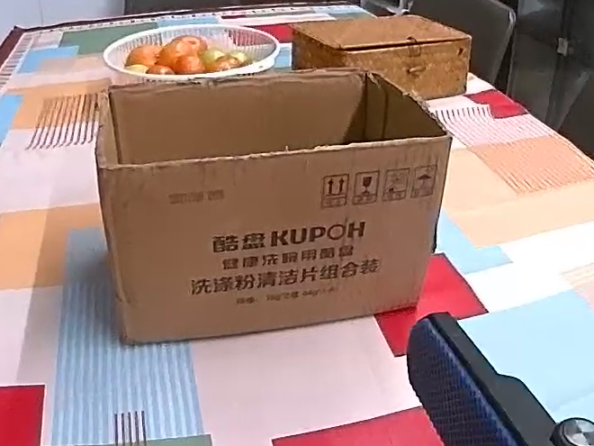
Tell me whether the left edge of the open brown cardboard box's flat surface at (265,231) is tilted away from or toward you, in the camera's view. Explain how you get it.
Normal (right, down, forward): (0.24, 0.56, -0.79)
Result: Toward.
